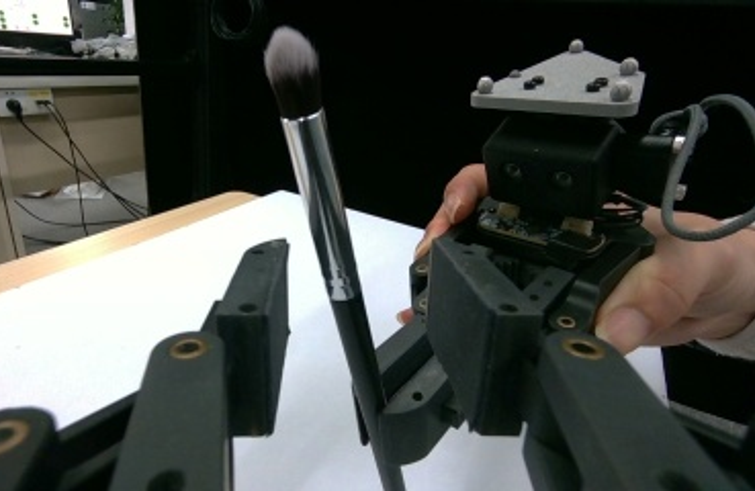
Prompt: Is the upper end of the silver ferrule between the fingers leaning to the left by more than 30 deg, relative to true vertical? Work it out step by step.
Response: Ends: upper (304,114); lower (346,299)
Axis, lower to upper (right, down, forward): (-0.14, -0.85, -0.51)
Up: (0.15, -0.90, -0.41)
Result: no

